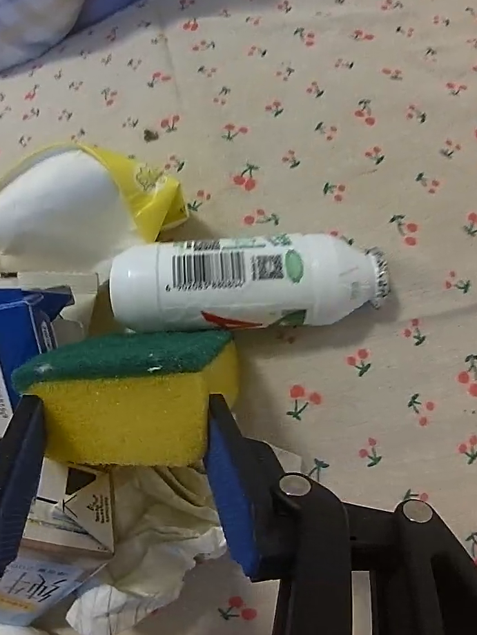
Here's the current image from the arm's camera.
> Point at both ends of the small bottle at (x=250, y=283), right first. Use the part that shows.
(x=388, y=273) and (x=110, y=294)
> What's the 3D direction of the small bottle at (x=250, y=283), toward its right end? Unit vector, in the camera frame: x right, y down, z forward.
x=0.99, y=-0.06, z=-0.11
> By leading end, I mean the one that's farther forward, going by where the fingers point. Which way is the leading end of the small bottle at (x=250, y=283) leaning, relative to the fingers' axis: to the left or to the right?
Left
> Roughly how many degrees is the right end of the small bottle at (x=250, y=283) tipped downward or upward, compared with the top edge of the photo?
4° up
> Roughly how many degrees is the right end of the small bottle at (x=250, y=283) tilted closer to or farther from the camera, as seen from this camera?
5° closer
